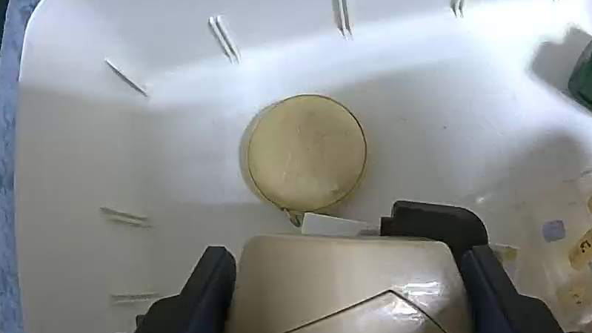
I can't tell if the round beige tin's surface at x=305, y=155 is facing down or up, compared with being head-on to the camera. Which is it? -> Up.
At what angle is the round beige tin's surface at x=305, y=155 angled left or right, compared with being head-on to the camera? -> Left by 10 deg.
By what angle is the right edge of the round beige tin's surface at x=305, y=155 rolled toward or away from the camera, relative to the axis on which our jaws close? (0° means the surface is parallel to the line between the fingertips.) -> Toward by 6 deg.
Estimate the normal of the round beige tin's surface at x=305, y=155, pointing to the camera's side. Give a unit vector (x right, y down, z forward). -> (-0.19, -0.25, -0.95)
